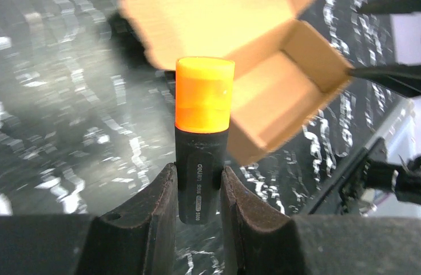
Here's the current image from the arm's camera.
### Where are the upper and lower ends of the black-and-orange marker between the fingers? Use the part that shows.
(205, 57) and (200, 224)

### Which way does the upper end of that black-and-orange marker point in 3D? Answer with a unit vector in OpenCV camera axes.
x=0.04, y=-0.90, z=-0.43

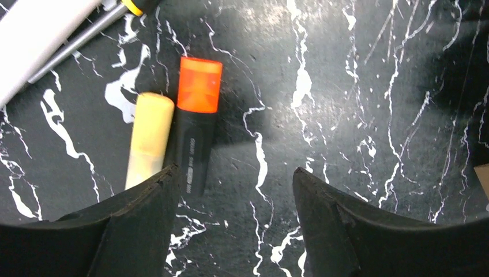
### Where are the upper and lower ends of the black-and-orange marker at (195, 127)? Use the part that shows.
(199, 58) and (191, 195)

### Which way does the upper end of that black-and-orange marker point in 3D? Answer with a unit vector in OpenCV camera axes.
x=0.14, y=-0.89, z=-0.42

